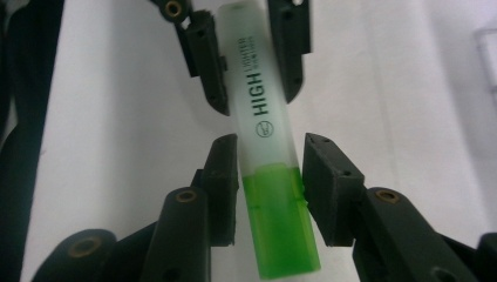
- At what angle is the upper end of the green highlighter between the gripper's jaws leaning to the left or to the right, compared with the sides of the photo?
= to the left by 11°
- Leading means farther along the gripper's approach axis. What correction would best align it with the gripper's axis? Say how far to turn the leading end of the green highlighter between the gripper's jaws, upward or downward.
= turn it downward by 62°
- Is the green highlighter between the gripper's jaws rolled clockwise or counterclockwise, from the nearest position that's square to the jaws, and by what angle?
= counterclockwise by 12°
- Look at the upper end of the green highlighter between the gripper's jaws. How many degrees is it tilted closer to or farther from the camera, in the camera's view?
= farther from the camera by 13°
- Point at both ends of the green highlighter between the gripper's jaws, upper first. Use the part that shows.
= <238, 2> and <292, 275>
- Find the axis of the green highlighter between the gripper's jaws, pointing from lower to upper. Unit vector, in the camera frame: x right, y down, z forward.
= (-0.18, -0.97, 0.17)
